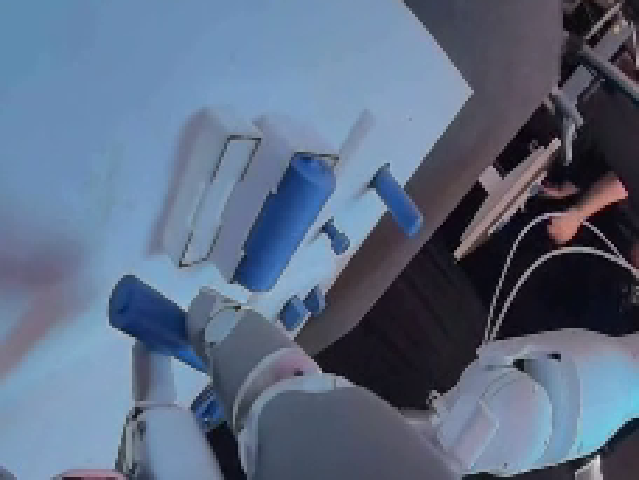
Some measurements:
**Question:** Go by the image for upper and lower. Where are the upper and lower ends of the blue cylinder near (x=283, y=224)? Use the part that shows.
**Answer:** (x=322, y=160) and (x=246, y=288)

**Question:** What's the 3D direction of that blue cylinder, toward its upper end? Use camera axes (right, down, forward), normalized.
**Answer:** x=0.57, y=-0.66, z=-0.49

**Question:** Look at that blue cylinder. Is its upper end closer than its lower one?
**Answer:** yep

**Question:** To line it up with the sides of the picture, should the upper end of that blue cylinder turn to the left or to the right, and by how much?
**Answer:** turn it left by 31°

